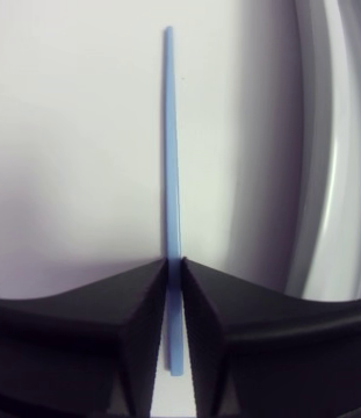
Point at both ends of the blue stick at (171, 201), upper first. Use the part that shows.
(168, 27) and (176, 375)
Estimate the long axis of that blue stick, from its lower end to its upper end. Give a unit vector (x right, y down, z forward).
(-0.03, -1.00, 0.08)
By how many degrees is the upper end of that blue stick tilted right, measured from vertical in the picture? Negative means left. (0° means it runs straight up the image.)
-1
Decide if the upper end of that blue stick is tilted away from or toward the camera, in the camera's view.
away
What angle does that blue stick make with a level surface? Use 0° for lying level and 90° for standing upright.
3 degrees
